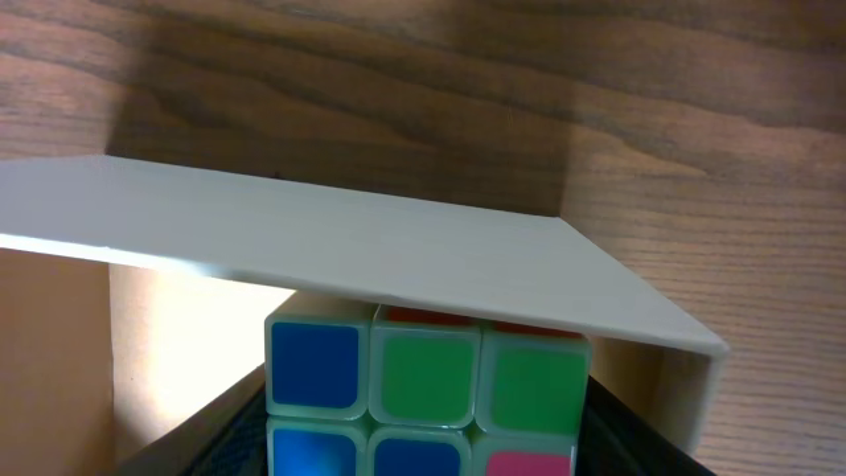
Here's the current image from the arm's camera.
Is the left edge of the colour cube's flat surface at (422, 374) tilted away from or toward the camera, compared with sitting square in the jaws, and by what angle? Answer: Away by 1°.
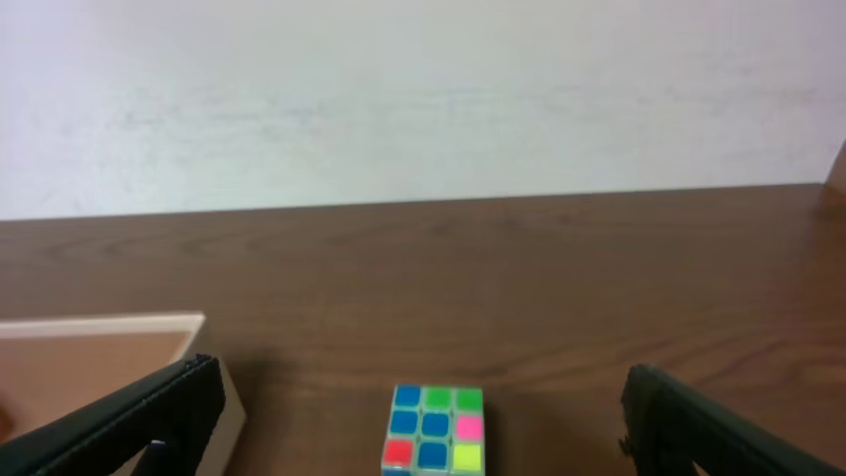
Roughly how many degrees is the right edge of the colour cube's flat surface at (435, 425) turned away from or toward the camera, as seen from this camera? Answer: Toward by 3°.
